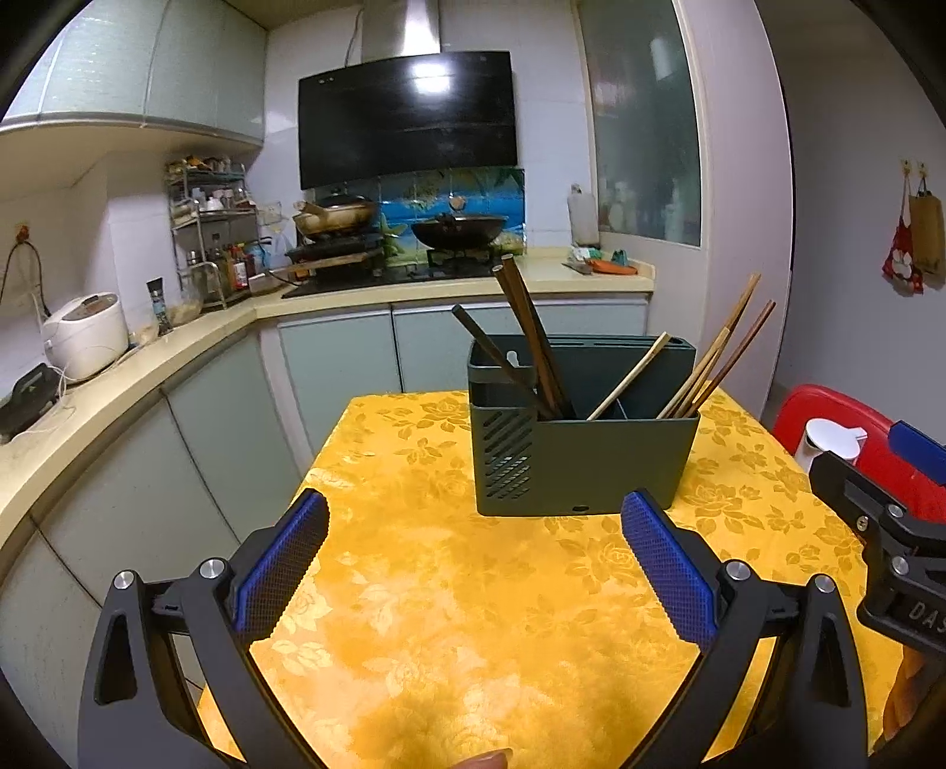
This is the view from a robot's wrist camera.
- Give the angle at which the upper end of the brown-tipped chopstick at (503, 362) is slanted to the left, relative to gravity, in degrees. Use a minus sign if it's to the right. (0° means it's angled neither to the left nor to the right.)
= 33
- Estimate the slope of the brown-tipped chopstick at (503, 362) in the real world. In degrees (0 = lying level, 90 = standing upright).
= 53 degrees
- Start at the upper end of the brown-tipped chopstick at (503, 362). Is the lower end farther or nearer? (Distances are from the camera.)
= farther
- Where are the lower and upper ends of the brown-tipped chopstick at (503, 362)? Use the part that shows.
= (551, 418) and (453, 306)
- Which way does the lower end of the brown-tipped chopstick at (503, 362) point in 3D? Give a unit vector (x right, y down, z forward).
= x=0.60, y=0.59, z=0.54
